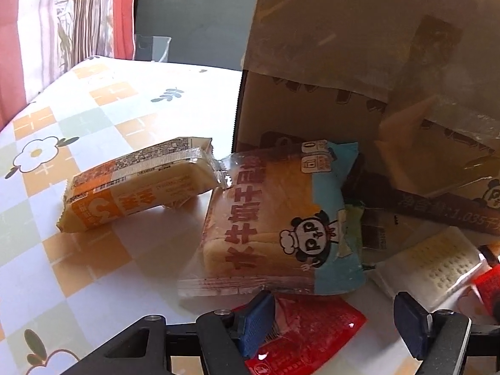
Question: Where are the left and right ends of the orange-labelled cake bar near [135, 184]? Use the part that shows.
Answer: [53, 215] and [220, 159]

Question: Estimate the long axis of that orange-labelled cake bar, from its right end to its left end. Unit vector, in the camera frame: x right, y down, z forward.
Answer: (-0.96, 0.25, -0.08)

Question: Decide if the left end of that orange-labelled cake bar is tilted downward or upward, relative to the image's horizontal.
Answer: down

